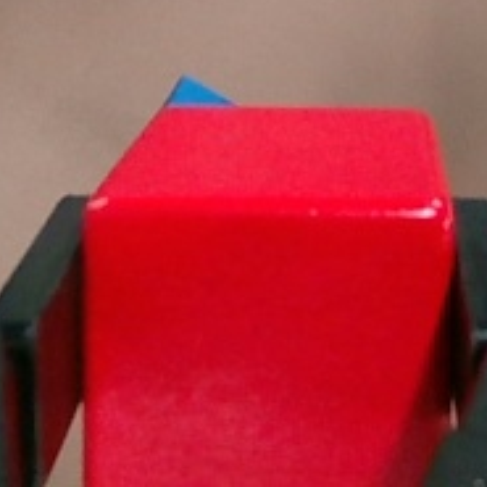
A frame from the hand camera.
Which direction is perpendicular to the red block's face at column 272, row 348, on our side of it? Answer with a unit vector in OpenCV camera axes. x=-0.11, y=0.37, z=-0.92
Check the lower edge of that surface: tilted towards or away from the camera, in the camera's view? Away from the camera.
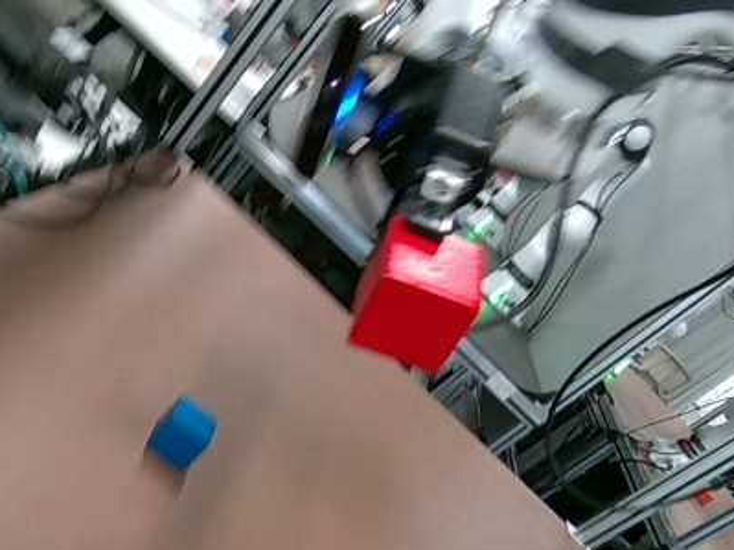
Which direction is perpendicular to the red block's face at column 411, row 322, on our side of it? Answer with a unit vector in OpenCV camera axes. x=-0.18, y=0.64, z=-0.75
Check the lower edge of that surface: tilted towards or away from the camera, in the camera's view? Away from the camera.
